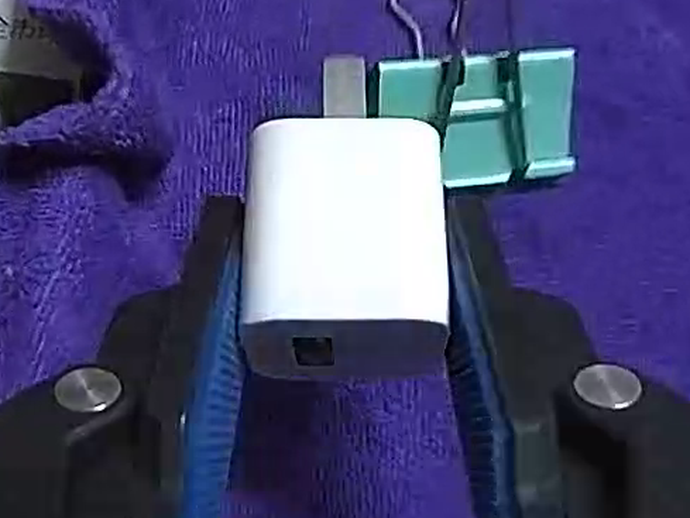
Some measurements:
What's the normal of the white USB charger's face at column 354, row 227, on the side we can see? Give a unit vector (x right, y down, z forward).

x=0.00, y=-0.43, z=-0.90

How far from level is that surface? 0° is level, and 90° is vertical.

6 degrees.

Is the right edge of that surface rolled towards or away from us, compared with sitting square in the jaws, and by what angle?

Towards us by 1 degree.

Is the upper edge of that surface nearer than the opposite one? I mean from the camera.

No.

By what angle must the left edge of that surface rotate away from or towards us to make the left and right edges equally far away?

Turn it away from us by 1 degree.

